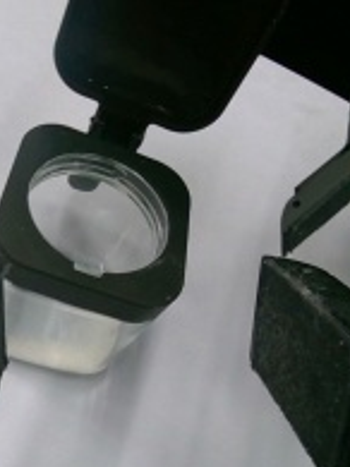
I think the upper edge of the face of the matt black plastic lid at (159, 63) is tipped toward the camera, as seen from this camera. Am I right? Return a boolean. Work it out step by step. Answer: Normal (right, down, forward): [0.03, 0.66, -0.75]
Result: true
